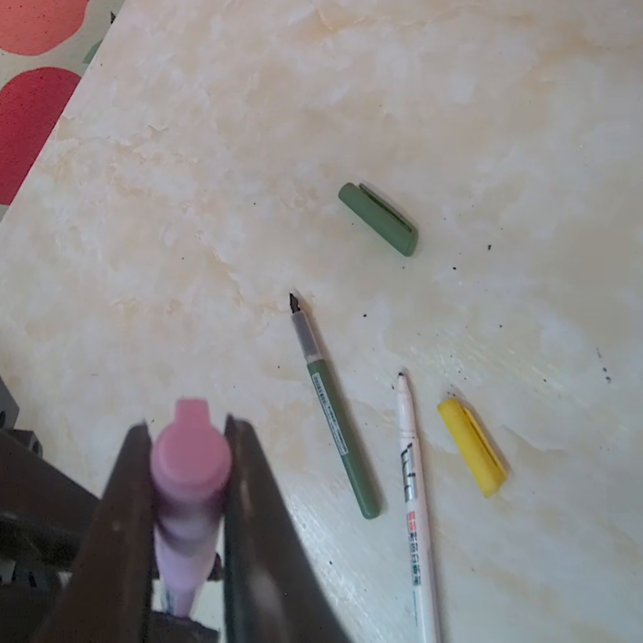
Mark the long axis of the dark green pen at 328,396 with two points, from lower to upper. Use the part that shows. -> 373,518 and 290,294
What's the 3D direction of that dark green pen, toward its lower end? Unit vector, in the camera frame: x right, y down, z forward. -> x=0.35, y=0.90, z=-0.26
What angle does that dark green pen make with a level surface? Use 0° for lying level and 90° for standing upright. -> 1°
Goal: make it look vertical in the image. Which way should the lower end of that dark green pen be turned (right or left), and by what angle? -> turn it left by 20°
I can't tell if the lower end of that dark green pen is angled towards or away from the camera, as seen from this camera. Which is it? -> towards the camera
